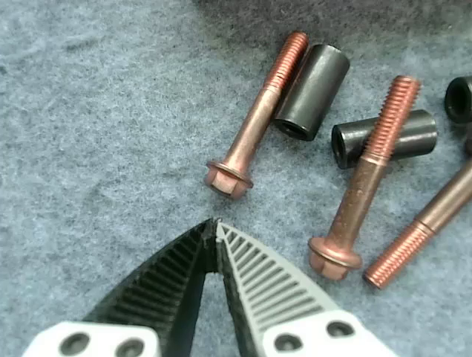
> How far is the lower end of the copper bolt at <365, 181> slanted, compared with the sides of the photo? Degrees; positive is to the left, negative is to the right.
23
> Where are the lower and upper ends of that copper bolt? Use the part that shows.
<325, 276> and <408, 77>
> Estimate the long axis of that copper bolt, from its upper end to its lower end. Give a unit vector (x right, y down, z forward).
x=-0.32, y=0.93, z=0.18
